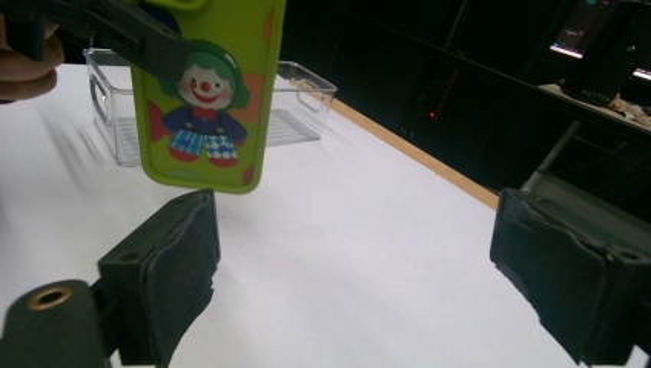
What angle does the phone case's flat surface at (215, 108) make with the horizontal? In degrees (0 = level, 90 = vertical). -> 89°
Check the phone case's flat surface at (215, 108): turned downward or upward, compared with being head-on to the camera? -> down
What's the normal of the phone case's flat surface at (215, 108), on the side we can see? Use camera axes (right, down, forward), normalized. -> x=0.08, y=0.58, z=-0.81
